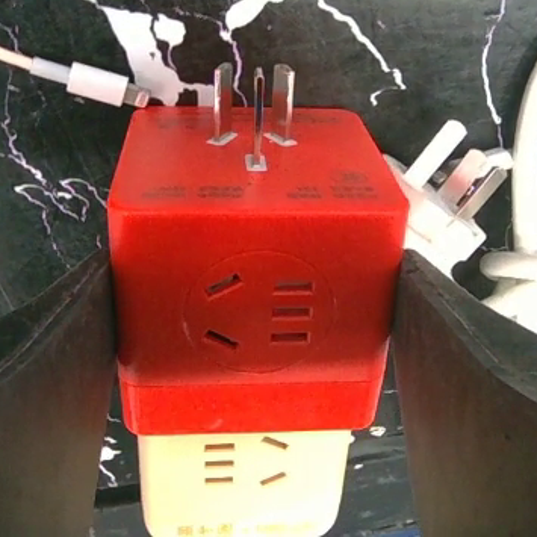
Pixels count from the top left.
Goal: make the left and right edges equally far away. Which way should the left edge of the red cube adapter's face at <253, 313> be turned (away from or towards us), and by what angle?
turn it away from us by 5 degrees
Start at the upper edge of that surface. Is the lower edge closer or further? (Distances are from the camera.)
further
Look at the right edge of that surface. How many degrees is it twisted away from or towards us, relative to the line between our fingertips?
away by 4 degrees
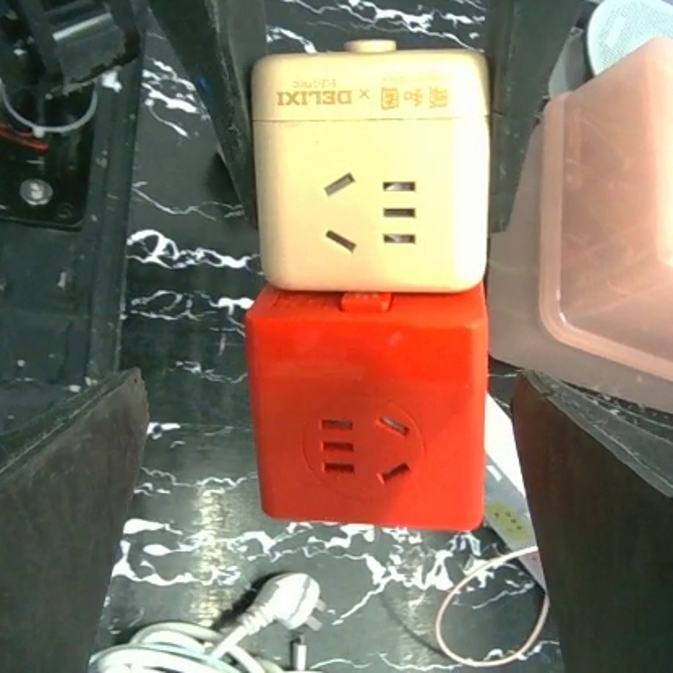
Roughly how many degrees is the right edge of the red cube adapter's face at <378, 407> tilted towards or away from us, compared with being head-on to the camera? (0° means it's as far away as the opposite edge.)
towards by 6 degrees
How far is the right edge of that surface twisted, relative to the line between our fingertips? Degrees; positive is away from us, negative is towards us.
-9
